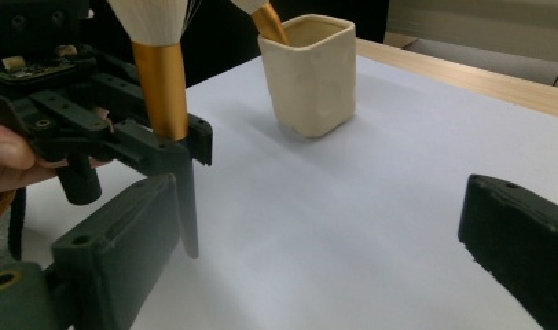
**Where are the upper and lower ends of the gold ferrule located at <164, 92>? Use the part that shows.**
<153, 39> and <174, 140>

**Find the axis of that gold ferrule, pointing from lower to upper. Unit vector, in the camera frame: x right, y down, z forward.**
(0.07, -0.74, -0.67)

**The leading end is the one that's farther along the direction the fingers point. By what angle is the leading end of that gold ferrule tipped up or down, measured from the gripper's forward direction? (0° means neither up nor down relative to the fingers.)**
66° down

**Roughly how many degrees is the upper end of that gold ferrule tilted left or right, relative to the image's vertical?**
12° left

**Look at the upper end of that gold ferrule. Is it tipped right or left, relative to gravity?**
Right

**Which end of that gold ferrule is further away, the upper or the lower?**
The lower end

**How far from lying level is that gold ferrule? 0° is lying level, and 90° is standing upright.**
76°

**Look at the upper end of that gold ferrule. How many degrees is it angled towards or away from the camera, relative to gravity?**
7° towards the camera

